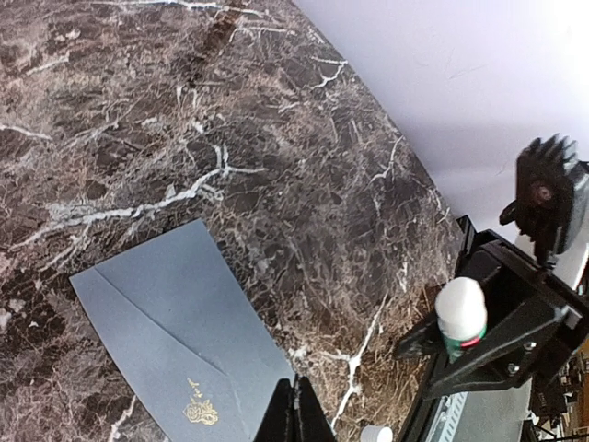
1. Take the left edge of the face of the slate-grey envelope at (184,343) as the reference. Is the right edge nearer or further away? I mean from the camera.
Further away
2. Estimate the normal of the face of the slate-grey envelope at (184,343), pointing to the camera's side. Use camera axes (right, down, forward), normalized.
x=0.59, y=-0.37, z=-0.71
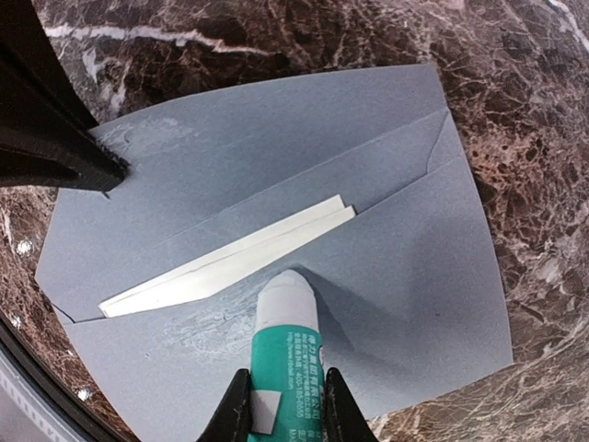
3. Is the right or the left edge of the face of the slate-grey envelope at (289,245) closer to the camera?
The right edge
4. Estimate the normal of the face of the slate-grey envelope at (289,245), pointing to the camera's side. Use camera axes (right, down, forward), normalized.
x=-0.16, y=0.21, z=-0.96
